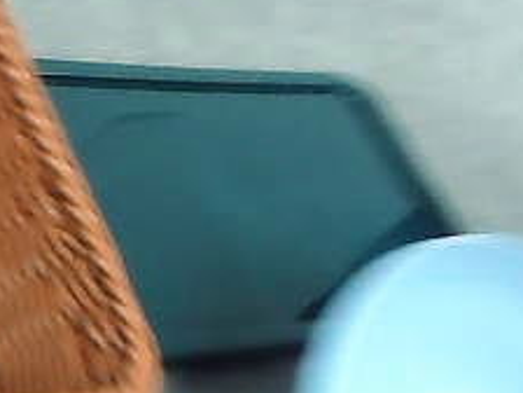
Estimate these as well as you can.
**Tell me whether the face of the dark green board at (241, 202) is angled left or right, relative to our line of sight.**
Right

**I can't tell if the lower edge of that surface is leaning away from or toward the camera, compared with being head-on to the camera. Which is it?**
Toward

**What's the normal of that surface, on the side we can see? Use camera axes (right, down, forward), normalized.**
x=0.55, y=-0.61, z=-0.56

